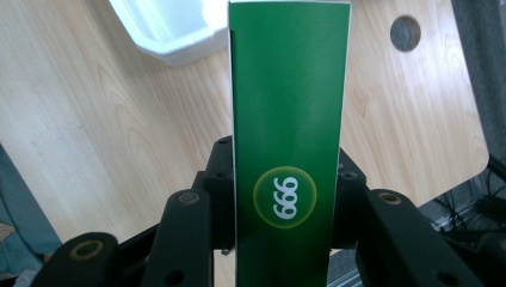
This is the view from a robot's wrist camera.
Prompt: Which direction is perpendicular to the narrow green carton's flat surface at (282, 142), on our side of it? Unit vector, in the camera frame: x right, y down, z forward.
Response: x=0.01, y=0.24, z=-0.97

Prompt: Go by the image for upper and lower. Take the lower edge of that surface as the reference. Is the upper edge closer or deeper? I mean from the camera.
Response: closer

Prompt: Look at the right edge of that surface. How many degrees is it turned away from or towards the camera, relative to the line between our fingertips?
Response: 0°

